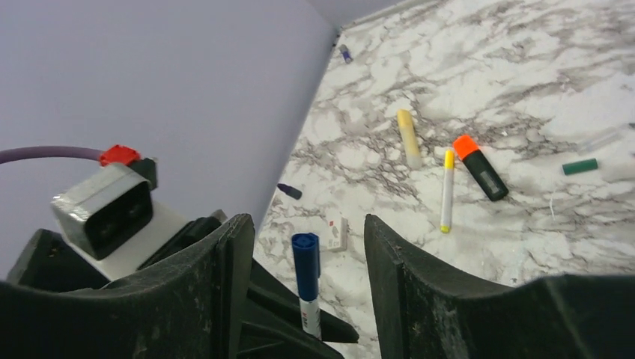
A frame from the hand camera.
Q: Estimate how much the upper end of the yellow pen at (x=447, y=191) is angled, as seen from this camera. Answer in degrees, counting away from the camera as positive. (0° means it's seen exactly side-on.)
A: 21
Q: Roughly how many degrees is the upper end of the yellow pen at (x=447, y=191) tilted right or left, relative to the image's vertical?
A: Right by 3 degrees.
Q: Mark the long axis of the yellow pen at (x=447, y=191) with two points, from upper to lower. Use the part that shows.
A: (x=450, y=149) and (x=445, y=233)
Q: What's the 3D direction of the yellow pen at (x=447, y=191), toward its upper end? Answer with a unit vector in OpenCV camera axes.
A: [0.19, -0.92, 0.34]
